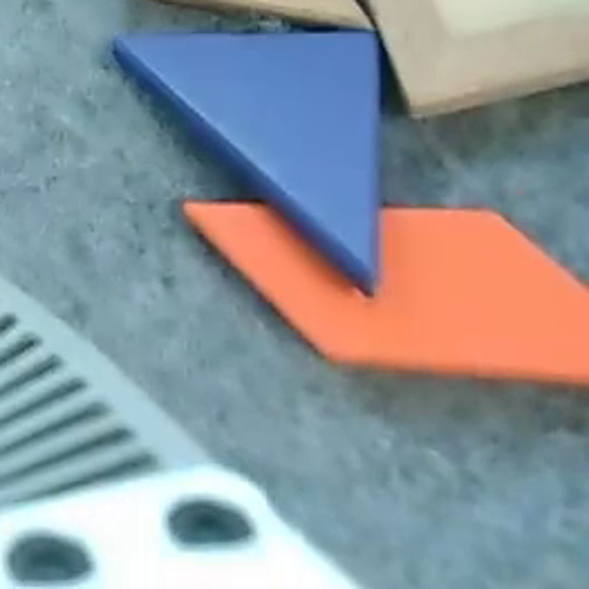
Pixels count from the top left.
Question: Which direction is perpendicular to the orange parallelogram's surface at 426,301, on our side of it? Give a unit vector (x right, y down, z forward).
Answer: (-0.08, -0.13, -0.99)

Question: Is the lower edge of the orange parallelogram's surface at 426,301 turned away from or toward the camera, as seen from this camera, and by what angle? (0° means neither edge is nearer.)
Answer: 8 degrees toward

